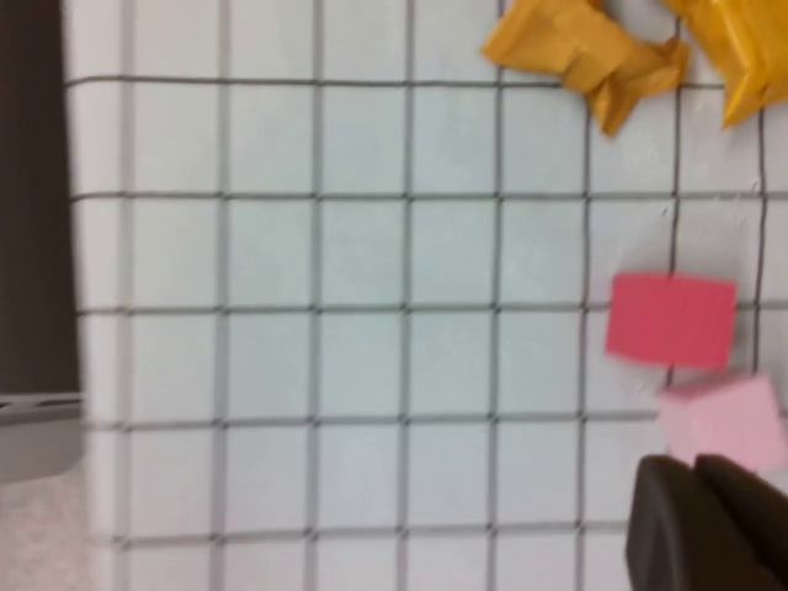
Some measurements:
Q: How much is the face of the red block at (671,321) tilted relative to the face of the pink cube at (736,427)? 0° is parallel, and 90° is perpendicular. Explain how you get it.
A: Normal (right, down, forward): [0.12, 0.02, -0.99]
Other normal: [0.11, -0.02, -0.99]
Result: 2°.
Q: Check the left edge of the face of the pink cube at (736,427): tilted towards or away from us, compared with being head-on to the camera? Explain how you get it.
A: Normal (right, down, forward): [0.11, -0.02, -0.99]
Result: Towards.
